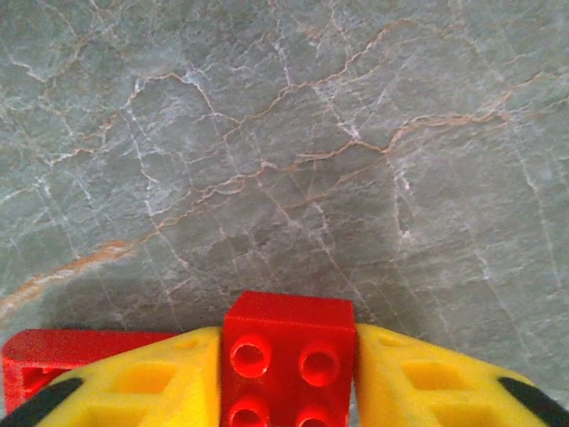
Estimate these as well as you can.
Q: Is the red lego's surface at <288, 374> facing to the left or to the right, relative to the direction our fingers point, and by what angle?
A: 6° left.
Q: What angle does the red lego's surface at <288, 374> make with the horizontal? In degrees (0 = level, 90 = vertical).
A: 5°.
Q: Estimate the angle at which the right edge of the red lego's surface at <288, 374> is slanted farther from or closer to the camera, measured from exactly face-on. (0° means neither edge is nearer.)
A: 6° closer.
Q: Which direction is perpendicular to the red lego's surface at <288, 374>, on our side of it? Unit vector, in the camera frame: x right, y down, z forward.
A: x=-0.10, y=0.03, z=-0.99
